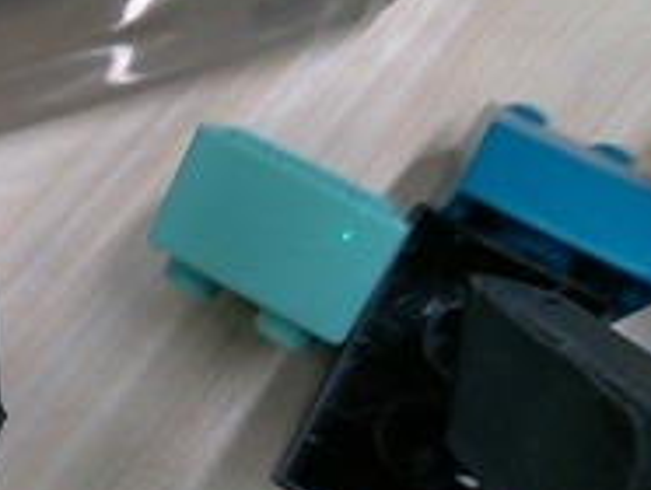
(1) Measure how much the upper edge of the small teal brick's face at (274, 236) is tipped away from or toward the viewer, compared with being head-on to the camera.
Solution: 4 degrees toward.
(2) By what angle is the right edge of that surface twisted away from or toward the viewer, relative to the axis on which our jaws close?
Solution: 13 degrees toward.
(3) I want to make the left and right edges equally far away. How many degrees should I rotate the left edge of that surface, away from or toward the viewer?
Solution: Turn it 5 degrees toward the viewer.
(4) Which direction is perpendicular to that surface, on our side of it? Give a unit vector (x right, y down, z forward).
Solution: (-0.02, 0.08, -1.00)
